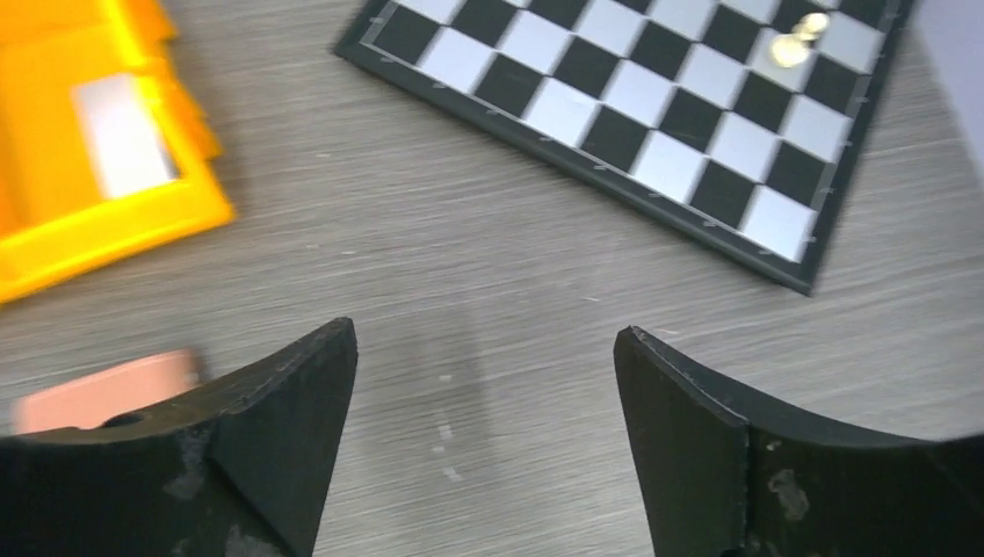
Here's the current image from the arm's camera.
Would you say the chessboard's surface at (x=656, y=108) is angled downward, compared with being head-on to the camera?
No

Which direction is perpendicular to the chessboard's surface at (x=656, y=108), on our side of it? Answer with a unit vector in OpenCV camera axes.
[0.06, -0.23, -0.97]

